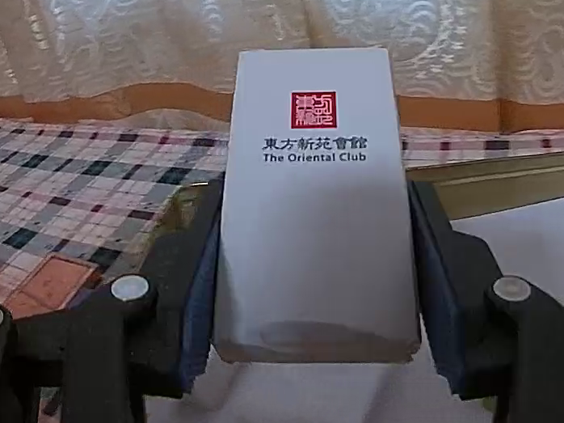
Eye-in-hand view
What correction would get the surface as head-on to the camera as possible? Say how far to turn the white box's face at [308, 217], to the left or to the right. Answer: Turn it 3 degrees right
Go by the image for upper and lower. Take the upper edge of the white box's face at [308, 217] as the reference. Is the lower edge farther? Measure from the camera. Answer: No
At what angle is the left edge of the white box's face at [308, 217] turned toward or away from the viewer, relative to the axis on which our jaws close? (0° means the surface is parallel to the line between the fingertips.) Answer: 2 degrees away
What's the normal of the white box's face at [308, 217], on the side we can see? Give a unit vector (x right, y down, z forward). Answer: [-0.09, -0.39, -0.92]
